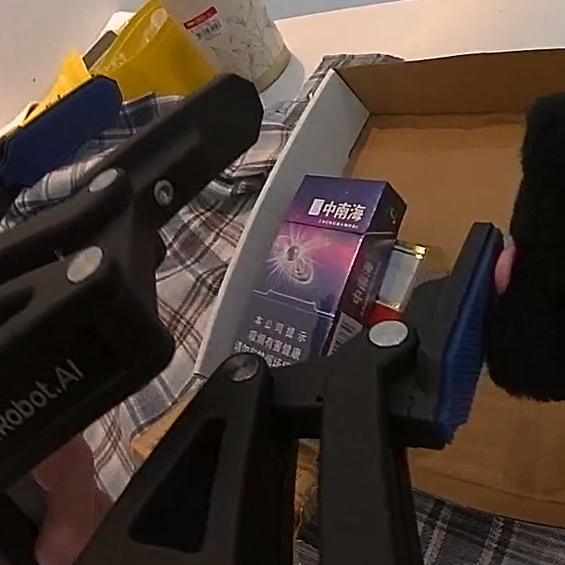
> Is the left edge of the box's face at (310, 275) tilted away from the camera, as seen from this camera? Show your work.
Normal (right, down, forward): [-0.62, -0.41, -0.67]
Result: yes
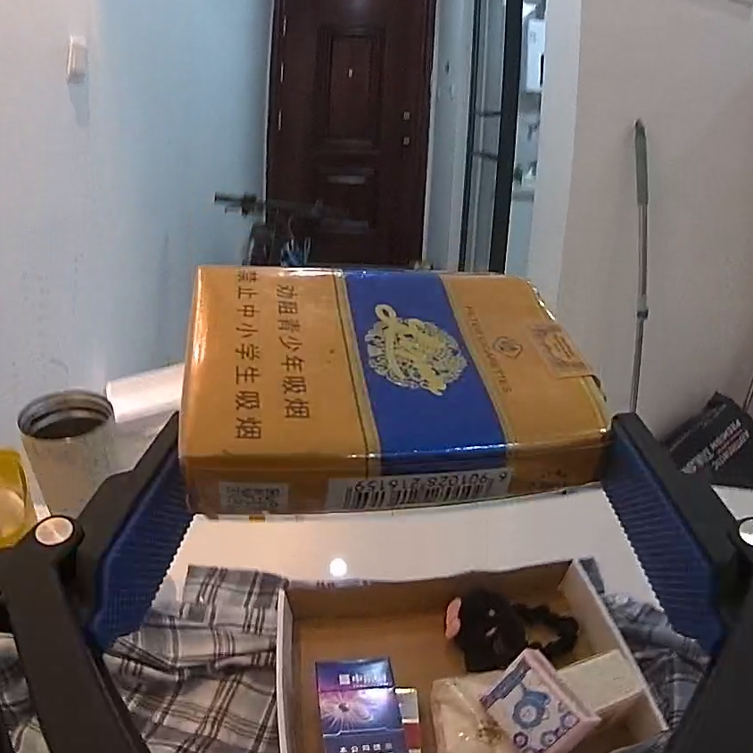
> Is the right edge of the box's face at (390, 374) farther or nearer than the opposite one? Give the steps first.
Normal (right, down, forward): [0.15, -0.65, -0.75]
Result: farther
